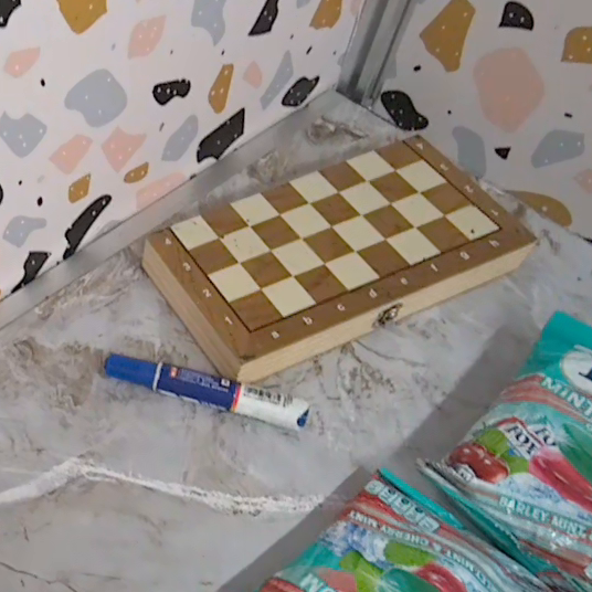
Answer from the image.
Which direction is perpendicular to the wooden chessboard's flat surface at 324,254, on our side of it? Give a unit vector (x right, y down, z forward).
[0.26, -0.65, -0.71]

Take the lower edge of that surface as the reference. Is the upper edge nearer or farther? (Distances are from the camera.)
farther

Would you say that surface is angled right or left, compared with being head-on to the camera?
right

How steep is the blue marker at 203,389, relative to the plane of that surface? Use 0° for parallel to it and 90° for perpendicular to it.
2 degrees

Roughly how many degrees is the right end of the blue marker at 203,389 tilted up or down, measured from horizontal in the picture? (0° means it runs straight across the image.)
16 degrees down

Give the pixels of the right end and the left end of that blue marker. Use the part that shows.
307,418 and 105,361

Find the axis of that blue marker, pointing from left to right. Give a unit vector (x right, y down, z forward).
[0.97, 0.25, 0.06]

